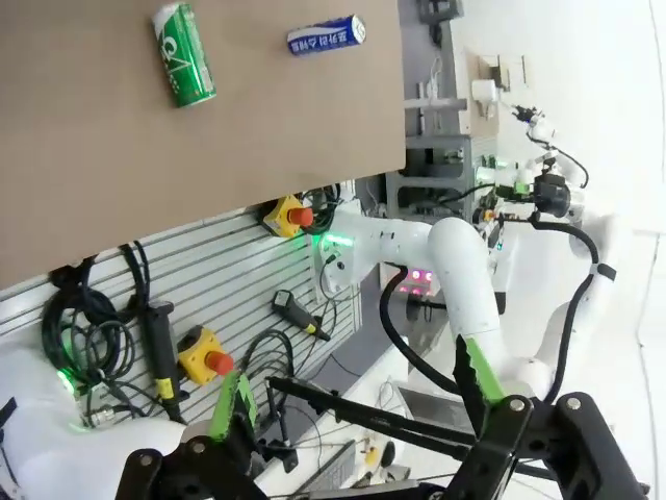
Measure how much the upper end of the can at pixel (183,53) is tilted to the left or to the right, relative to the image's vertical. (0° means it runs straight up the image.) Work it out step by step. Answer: Ends: upper (169,5); lower (198,103)
Result: 17° left
